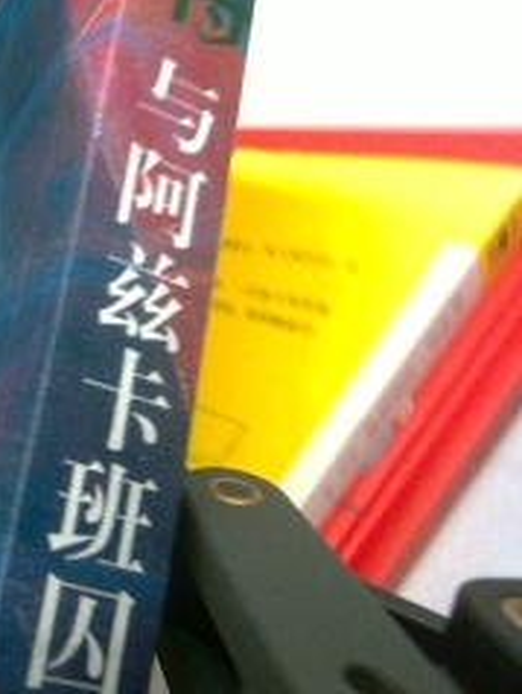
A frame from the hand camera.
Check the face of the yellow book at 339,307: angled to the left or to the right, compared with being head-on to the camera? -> Left
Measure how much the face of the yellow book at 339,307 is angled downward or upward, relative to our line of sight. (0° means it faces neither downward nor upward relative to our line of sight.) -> Up by 38 degrees
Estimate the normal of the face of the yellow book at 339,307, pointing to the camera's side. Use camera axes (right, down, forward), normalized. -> x=-0.18, y=-0.58, z=-0.80
